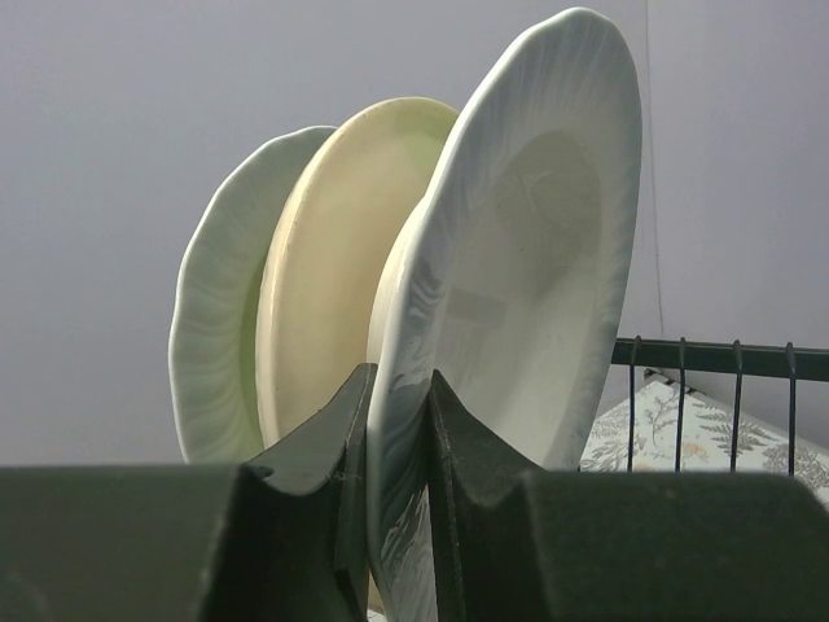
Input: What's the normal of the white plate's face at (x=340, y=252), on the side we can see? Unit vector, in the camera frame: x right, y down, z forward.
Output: x=0.85, y=-0.07, z=-0.53
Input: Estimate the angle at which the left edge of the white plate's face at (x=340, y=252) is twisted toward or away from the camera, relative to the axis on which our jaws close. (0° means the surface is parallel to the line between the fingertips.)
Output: Toward by 57°.
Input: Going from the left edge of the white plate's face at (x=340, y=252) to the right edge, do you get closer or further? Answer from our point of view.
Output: Further.
